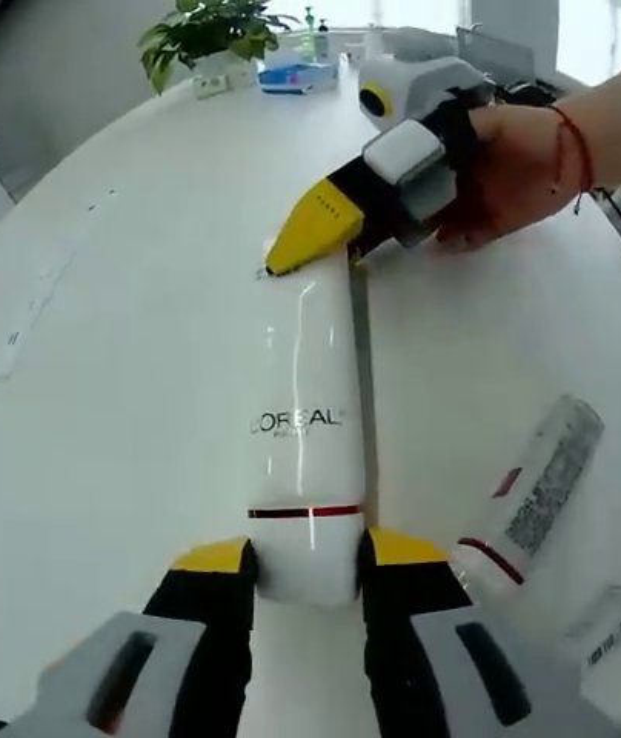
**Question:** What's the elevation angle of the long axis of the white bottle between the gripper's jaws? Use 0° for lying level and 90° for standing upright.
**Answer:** 7 degrees

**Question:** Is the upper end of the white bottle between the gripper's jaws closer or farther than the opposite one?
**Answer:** farther

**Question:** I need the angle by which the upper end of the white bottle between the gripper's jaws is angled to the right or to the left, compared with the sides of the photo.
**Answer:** left by 2 degrees

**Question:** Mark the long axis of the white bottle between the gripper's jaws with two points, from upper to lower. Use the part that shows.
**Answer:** <299, 254> and <311, 606>

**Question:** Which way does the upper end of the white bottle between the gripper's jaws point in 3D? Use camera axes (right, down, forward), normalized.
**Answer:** x=-0.04, y=-0.92, z=0.39

